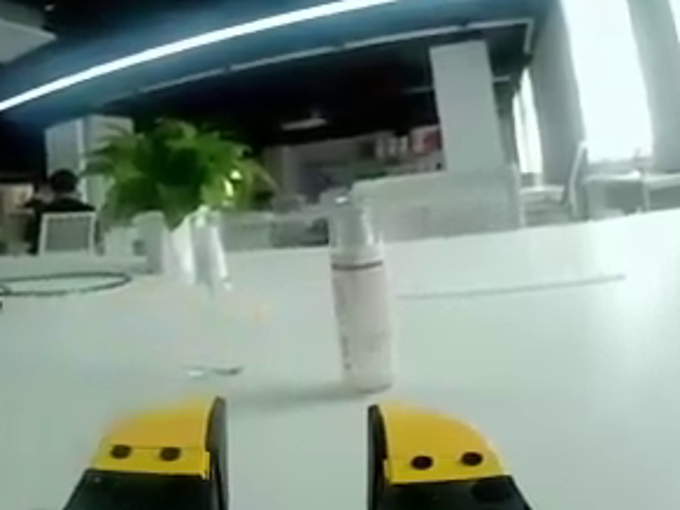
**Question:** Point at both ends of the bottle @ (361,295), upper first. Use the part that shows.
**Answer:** (349,198) and (373,390)

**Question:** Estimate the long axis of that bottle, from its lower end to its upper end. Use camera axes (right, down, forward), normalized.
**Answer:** [-0.13, -0.99, -0.06]

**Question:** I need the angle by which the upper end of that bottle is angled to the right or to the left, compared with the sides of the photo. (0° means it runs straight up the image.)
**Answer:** Left by 7 degrees

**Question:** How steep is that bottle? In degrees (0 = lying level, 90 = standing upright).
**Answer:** 86 degrees

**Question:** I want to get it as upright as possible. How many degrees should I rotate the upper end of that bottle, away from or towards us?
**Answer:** Turn it towards us by 4 degrees

